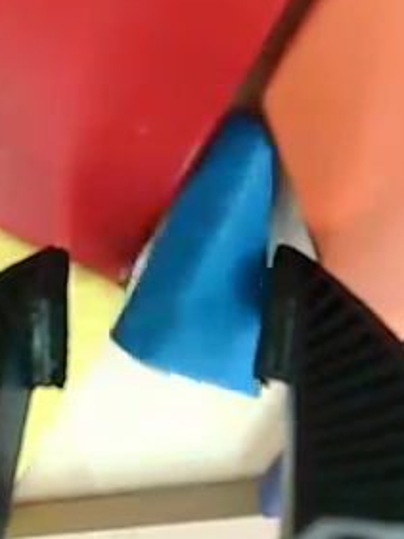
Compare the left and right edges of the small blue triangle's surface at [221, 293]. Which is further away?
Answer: the right edge
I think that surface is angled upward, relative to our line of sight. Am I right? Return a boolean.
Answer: false
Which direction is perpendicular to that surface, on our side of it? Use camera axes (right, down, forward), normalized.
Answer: [0.48, 0.39, -0.79]
